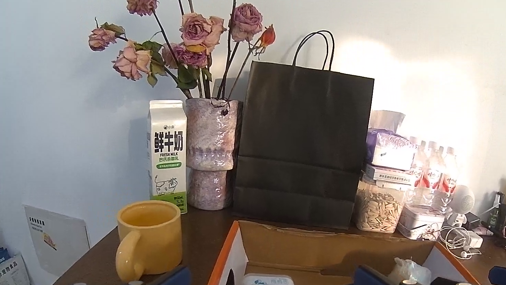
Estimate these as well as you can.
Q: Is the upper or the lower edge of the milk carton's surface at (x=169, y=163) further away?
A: lower
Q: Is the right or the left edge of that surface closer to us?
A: left
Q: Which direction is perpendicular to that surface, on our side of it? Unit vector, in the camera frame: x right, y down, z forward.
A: [0.51, 0.14, -0.85]
